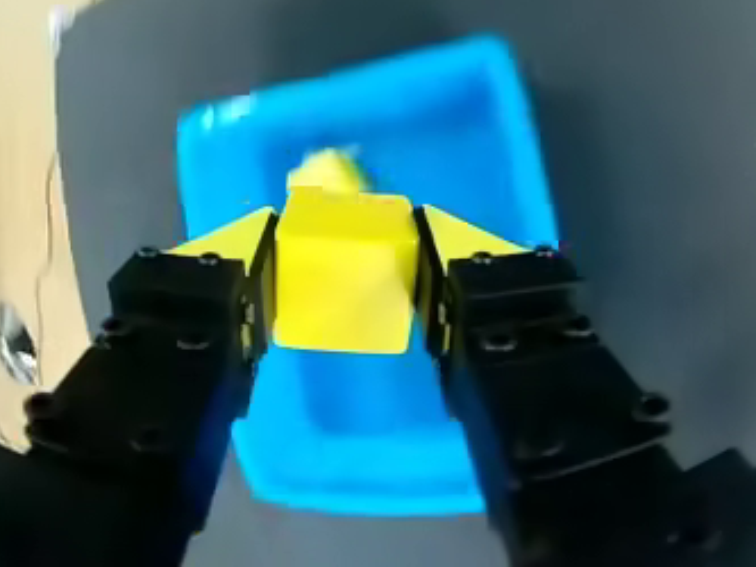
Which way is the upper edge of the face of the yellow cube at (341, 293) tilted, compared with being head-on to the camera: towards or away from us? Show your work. Normal (right, down, forward): (0.00, 0.49, -0.87)
Result: towards us
